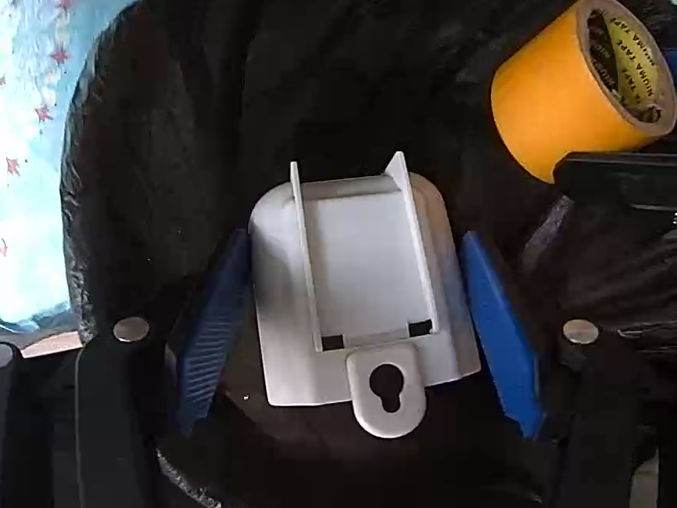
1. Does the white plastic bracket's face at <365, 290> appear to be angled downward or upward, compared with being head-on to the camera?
upward
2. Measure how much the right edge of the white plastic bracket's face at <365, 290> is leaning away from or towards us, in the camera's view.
away from us by 7°
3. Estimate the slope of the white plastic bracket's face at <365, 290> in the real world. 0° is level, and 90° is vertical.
12°
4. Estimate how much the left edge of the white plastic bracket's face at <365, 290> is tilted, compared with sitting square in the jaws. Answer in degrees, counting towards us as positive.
5
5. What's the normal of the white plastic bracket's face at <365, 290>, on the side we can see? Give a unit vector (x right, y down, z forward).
(0.07, -0.24, -0.97)
